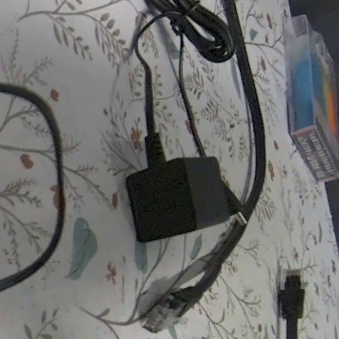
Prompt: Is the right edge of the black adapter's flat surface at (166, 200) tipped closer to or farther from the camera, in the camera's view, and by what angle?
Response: closer to the camera by 15°

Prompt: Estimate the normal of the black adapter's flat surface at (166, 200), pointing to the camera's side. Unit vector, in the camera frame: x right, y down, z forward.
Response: (-0.26, -0.03, -0.97)

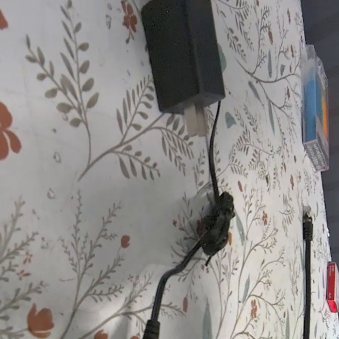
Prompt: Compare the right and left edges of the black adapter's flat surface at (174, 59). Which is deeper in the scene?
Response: the left edge

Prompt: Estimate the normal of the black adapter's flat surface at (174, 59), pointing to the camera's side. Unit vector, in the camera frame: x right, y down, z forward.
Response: (-0.50, 0.02, -0.86)

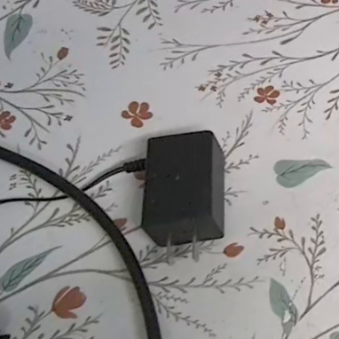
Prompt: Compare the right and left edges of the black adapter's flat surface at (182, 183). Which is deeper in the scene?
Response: the left edge

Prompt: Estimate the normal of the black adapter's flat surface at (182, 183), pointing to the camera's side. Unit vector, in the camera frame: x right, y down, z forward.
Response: (-0.28, -0.49, -0.82)

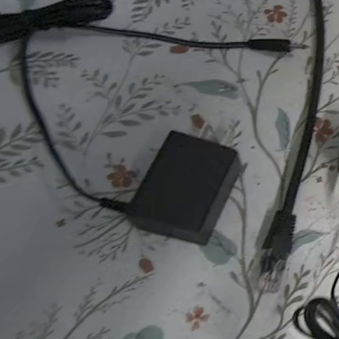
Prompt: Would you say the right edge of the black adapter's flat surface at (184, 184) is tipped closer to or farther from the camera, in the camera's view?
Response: closer to the camera

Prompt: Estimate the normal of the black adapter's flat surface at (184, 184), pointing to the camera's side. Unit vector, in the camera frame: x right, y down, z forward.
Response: (-0.21, -0.40, -0.89)

